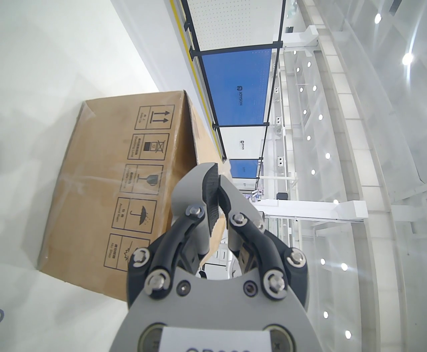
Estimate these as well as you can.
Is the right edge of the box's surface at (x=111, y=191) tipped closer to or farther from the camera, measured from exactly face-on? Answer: closer to the camera
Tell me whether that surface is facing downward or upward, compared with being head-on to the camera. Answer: upward
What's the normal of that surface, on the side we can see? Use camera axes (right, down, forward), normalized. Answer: [-0.20, -0.25, -0.95]
